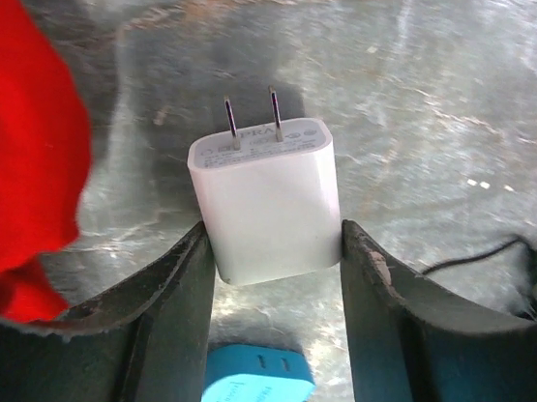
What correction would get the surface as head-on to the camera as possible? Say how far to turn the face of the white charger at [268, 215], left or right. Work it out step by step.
Normal (right, down, forward): [0.07, 0.50, -0.86]
Result: turn it left by 5°
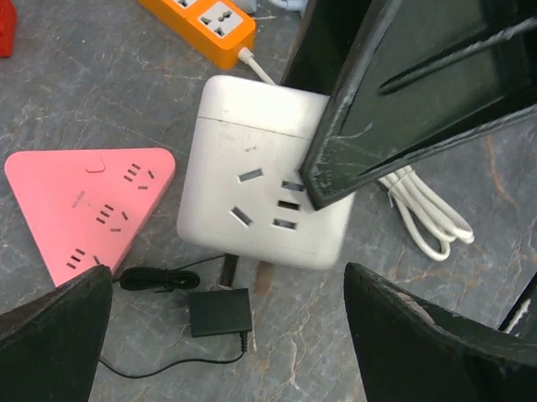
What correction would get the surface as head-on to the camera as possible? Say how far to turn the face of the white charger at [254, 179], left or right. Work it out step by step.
Normal (right, down, forward): [0.01, 0.08, -1.00]
Result: turn it right by 2°
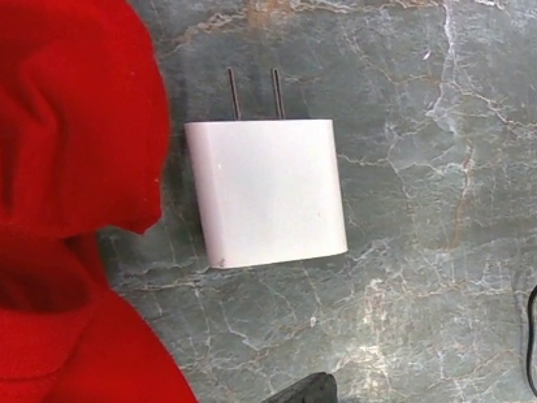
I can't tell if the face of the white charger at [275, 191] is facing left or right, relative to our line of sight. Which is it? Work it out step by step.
Normal (right, down, forward): [0.14, 0.05, -0.99]
Result: right
